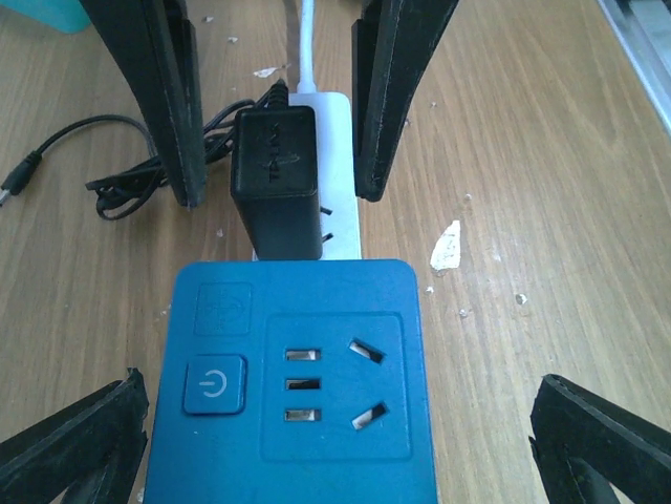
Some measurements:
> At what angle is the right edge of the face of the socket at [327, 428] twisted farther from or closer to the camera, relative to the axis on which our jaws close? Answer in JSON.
{"direction": "farther", "degrees": 1}
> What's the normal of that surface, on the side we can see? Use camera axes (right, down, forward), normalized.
[0.00, -0.42, -0.91]
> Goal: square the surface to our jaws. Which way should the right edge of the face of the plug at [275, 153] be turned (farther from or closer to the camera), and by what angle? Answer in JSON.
{"turn": "closer", "degrees": 2}
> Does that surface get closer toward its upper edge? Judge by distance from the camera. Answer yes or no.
No
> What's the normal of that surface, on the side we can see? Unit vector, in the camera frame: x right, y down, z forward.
[0.03, -0.42, -0.91]
